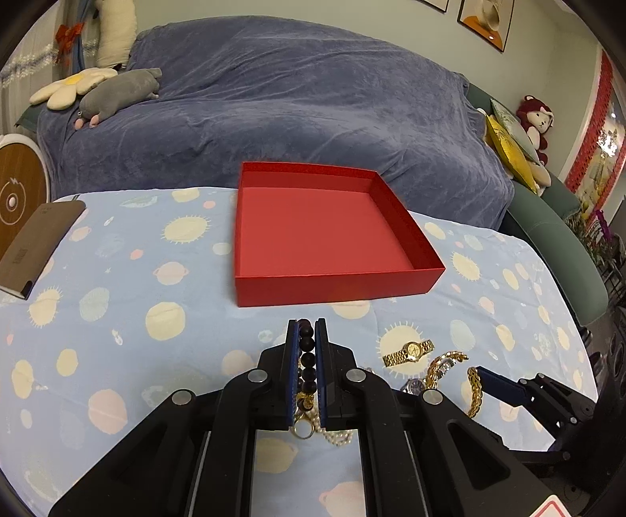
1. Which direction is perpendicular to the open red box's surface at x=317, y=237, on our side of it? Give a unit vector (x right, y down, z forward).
(0.18, -0.67, -0.72)
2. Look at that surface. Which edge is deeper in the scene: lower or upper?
upper
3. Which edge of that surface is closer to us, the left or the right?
left
